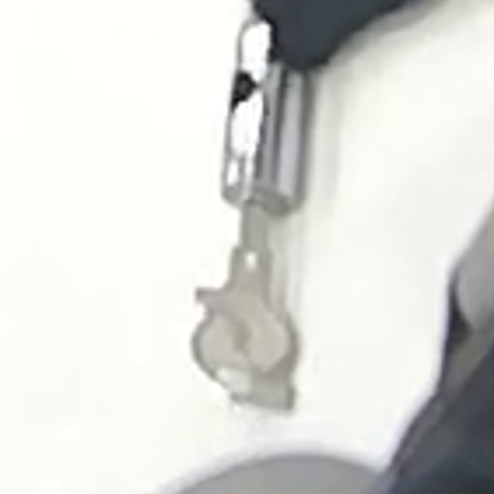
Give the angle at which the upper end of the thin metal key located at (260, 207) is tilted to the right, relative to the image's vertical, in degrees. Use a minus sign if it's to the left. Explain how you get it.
Ends: upper (279, 22); lower (240, 404)
Result: 6
